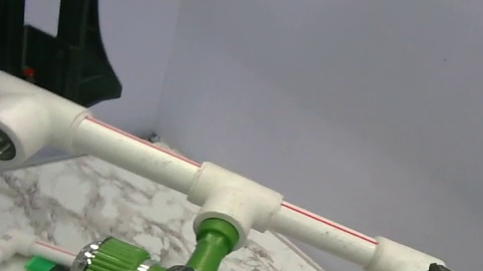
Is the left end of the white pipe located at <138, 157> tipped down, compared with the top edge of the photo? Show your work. Ends: left <76, 129>; right <193, 181>
Result: no
